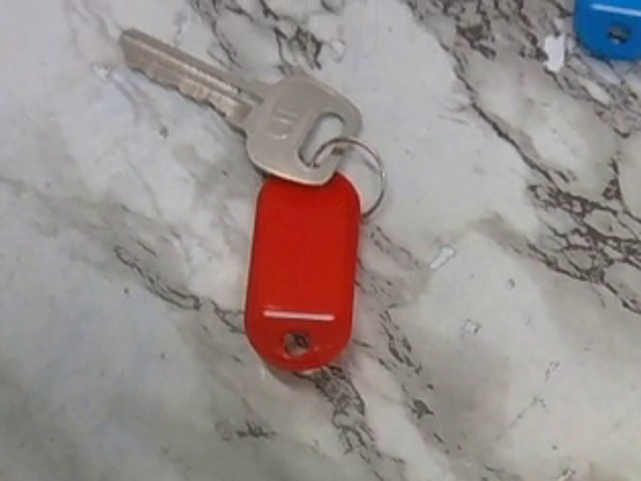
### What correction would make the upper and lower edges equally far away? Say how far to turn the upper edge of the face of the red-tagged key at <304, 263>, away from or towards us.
turn it towards us by 30 degrees

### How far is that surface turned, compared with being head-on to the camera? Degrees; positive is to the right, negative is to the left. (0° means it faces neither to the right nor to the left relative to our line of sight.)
-6

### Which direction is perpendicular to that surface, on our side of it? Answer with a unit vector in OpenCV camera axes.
x=-0.08, y=-0.52, z=-0.85

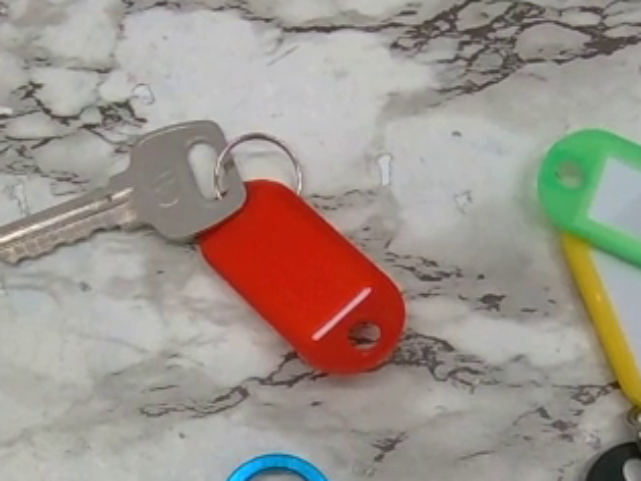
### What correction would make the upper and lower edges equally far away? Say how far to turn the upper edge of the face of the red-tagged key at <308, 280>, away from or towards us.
turn it towards us by 26 degrees

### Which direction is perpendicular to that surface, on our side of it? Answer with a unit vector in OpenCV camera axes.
x=-0.13, y=-0.48, z=-0.87

